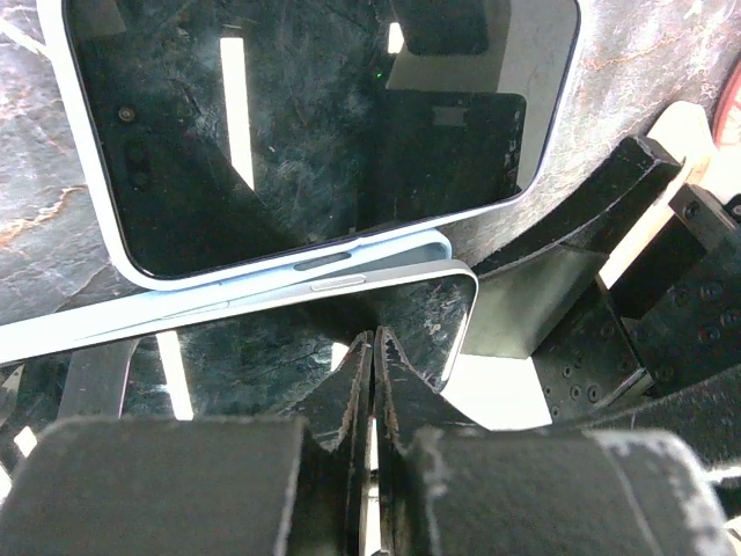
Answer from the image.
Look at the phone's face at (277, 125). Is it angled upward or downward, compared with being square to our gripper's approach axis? Up
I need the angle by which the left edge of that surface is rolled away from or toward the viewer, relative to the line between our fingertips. Toward by 32°
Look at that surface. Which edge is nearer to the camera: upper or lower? Upper
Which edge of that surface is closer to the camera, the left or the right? Left
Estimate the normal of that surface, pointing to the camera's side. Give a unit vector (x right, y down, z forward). (0.52, 0.51, -0.68)
